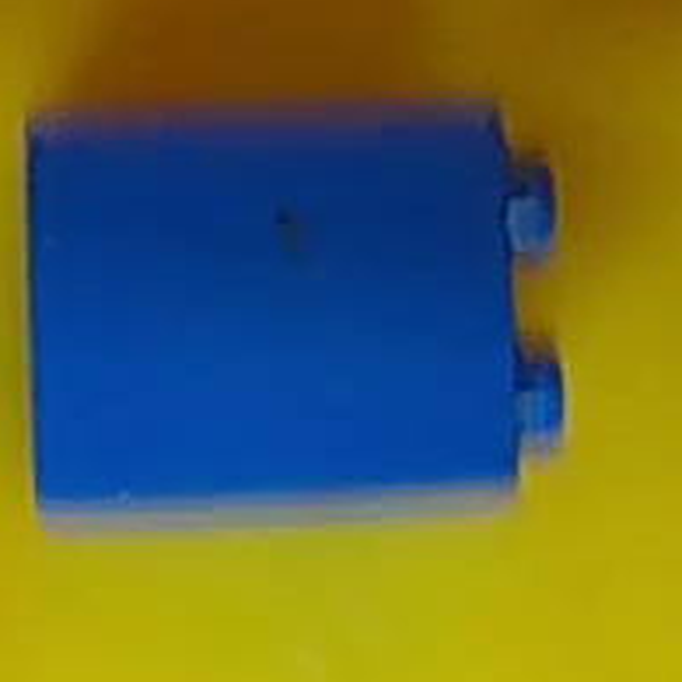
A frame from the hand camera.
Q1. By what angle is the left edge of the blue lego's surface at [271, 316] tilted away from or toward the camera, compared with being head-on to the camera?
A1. 5 degrees toward the camera

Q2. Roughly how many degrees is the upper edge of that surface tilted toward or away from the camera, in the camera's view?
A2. 0 degrees

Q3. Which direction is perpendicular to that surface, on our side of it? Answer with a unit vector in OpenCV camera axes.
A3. [0.12, 0.00, -0.99]

